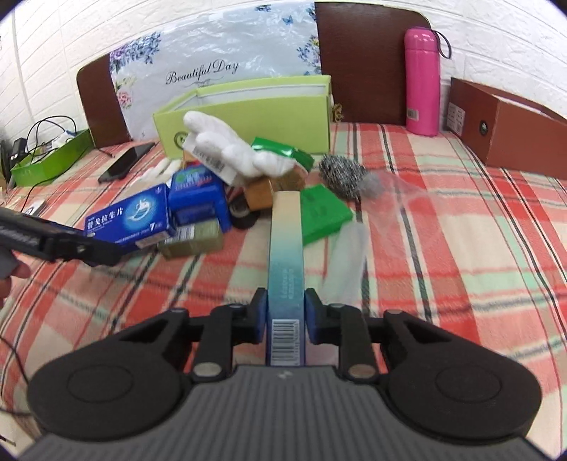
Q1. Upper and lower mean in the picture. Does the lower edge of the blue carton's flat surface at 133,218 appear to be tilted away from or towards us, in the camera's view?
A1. Towards

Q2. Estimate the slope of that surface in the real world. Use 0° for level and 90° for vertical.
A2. 15°

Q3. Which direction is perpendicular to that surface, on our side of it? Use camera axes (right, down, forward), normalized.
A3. (-0.05, -0.55, -0.84)

